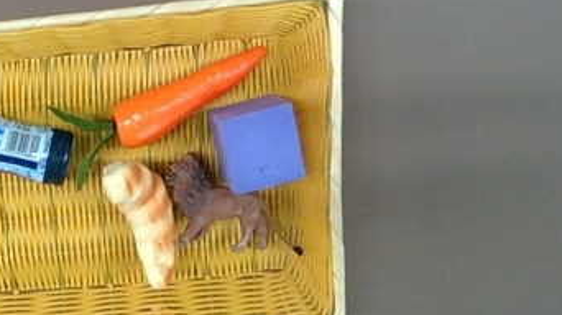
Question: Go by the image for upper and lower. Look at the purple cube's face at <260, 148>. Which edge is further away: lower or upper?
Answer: lower

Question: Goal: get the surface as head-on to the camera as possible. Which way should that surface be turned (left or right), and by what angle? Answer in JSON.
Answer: {"turn": "left", "degrees": 12}

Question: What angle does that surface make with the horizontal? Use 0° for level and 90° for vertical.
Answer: 3 degrees

